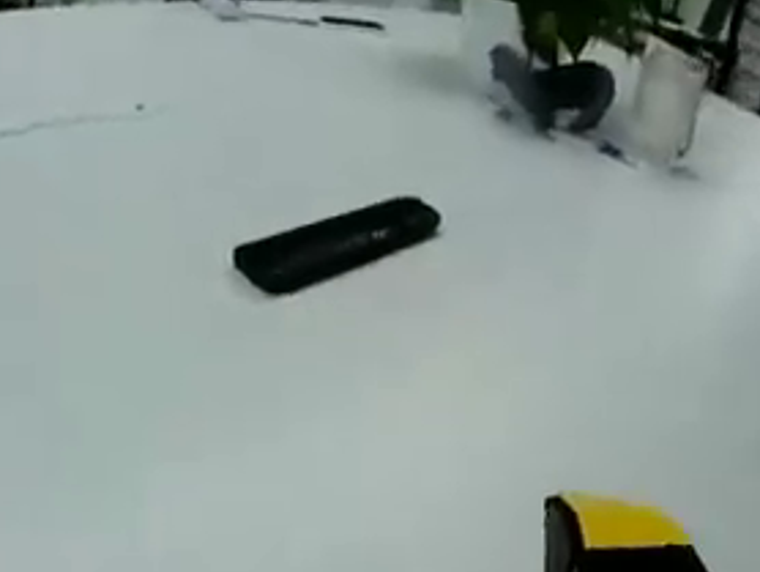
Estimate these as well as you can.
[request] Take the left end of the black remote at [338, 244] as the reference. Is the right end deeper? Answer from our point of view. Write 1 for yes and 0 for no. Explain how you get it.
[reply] Ends: right [436, 207]; left [239, 279]
Axis, left to right (right, down, forward): [0.70, -0.31, 0.65]
Result: 1
